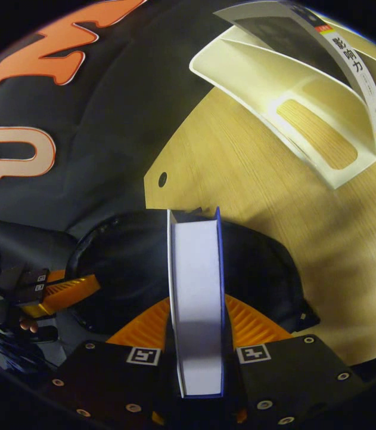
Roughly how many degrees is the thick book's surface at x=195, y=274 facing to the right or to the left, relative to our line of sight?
5 deg left
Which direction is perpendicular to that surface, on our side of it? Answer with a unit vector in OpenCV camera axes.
(-0.12, -0.31, -0.94)
